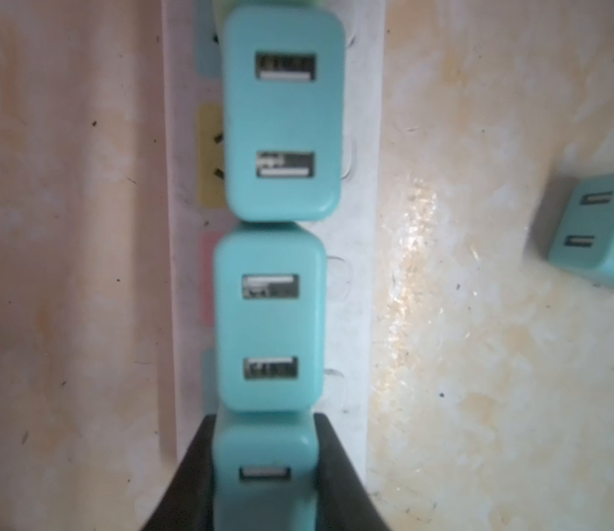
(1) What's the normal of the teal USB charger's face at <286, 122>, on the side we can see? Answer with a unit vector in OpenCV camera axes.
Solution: (0.20, 0.16, -0.97)
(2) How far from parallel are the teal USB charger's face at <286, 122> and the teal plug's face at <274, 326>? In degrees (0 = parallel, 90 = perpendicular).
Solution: 2 degrees
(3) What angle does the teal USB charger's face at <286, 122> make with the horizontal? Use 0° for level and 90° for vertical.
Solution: 3 degrees
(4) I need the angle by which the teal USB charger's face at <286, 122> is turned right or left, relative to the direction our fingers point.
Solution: 3 degrees right
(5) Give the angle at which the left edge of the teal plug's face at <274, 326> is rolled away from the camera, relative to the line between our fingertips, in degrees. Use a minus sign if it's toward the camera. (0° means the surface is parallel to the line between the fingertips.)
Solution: -1
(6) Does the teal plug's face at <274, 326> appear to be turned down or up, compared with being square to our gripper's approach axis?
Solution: up
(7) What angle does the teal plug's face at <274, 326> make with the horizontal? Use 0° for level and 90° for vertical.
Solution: 3 degrees
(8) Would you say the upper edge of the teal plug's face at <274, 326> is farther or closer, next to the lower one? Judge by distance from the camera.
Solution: closer
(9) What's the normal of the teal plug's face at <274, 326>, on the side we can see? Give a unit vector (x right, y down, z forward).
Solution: (0.16, 0.18, -0.97)
